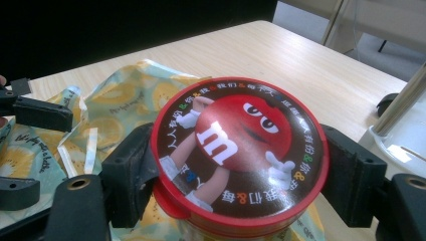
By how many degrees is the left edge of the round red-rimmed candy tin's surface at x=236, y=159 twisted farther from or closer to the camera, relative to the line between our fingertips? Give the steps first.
Normal (right, down, forward): (0.01, -0.63, -0.78)
Line between the fingertips: (1.00, 0.01, 0.01)
Result: 0 deg.

